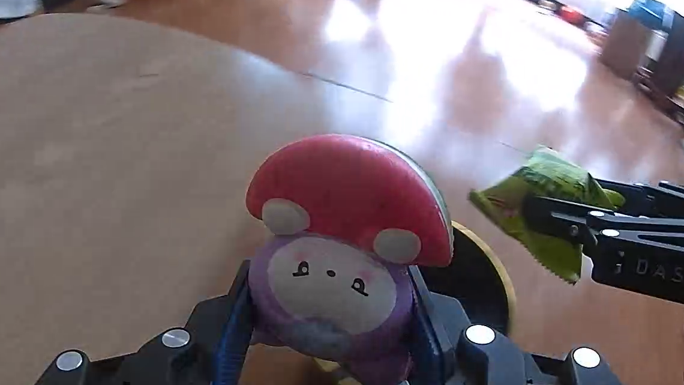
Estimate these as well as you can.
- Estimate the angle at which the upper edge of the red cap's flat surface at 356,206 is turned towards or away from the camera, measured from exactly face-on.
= 20 degrees towards the camera
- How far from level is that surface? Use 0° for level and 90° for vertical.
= 62 degrees
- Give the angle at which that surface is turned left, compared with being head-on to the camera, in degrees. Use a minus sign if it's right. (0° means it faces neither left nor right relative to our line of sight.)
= 6
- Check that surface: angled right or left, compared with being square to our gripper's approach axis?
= Left
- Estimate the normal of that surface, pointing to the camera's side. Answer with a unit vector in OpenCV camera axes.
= (-0.14, 0.30, -0.94)
